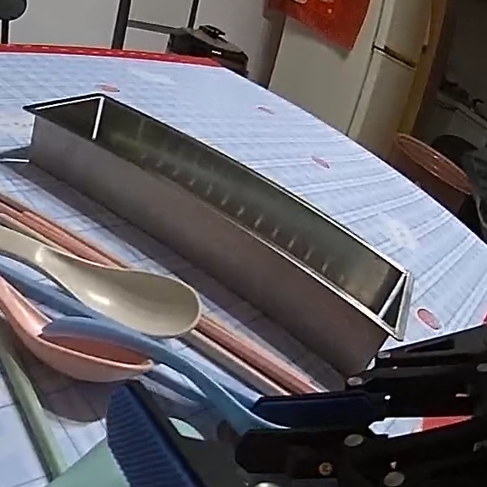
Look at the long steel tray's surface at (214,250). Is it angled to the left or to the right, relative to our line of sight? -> left
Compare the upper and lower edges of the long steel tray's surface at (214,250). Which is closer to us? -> upper
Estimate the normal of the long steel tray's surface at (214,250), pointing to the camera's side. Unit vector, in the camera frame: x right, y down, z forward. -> (-0.42, 0.40, -0.82)
